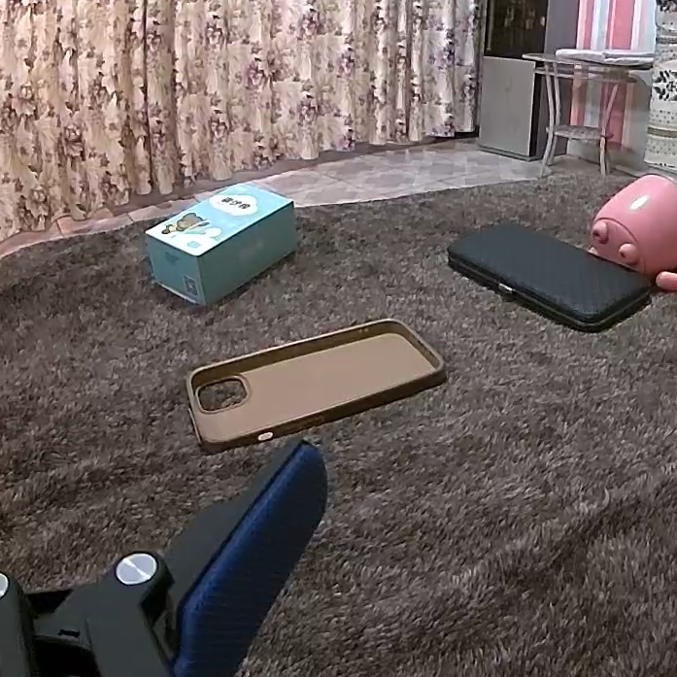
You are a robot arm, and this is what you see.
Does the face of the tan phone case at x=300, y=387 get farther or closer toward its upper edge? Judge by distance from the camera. farther
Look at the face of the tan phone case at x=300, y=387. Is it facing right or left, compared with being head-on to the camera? left
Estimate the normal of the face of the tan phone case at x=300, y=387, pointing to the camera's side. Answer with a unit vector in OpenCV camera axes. [-0.11, -0.87, -0.48]
